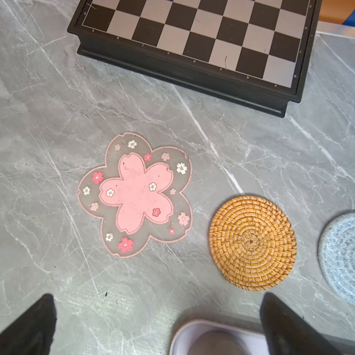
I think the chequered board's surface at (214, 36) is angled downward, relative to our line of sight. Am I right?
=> no
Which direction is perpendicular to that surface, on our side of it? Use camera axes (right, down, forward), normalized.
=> (0.07, -0.23, -0.97)
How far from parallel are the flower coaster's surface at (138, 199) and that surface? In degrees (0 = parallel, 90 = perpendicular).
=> 0°
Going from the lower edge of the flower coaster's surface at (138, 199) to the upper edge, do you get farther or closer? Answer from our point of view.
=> farther
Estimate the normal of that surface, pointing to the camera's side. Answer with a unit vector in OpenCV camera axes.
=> (0.07, -0.23, -0.97)
